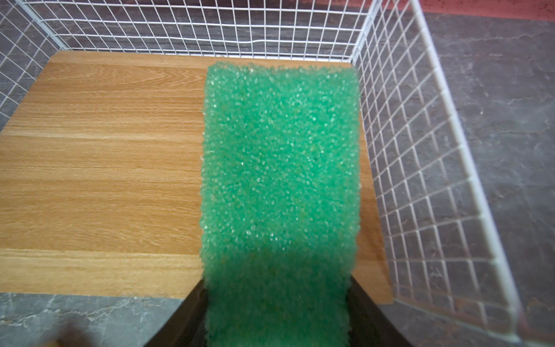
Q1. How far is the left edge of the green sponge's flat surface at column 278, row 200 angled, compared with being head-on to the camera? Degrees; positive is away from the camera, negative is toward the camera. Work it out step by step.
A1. Normal (right, down, forward): (-0.01, -0.05, -1.00)
Result: 0

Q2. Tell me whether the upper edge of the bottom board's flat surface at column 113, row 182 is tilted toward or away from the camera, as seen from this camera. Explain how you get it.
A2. Normal (right, down, forward): (0.03, -0.38, -0.93)
Result: Away from the camera

